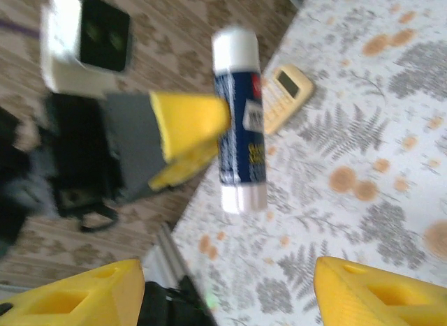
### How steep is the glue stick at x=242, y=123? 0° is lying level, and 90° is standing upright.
27 degrees.

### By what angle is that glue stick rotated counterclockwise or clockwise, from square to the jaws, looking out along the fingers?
2 degrees counterclockwise.

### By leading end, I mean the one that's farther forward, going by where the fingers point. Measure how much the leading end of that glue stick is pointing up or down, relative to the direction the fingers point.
68 degrees up.

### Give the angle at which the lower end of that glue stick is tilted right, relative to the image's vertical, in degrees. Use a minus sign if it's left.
3

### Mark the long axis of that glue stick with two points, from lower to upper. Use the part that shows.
x=246, y=213 and x=237, y=26

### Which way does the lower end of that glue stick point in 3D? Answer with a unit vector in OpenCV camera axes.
[0.05, 1.00, 0.03]

